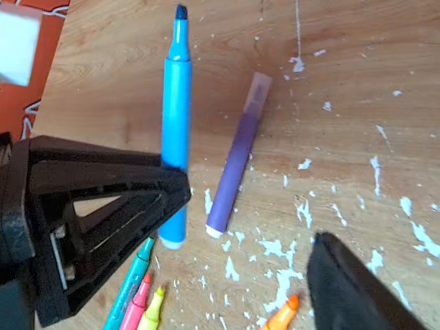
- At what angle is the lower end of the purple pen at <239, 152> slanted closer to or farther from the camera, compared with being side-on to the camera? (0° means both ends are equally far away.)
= farther from the camera by 1 degree
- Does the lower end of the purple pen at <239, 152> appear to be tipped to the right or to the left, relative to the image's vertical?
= to the left
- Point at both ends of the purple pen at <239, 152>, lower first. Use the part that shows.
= <212, 236> and <264, 74>
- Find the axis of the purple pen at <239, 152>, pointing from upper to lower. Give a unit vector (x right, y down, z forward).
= x=-0.36, y=0.93, z=0.05
